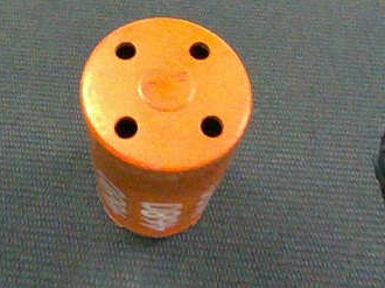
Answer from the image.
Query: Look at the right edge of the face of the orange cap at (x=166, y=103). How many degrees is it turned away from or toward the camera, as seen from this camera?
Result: Away from the camera by 4 deg.
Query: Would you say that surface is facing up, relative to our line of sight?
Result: Yep.
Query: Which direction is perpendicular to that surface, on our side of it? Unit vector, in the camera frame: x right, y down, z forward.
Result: x=0.11, y=-0.38, z=-0.92
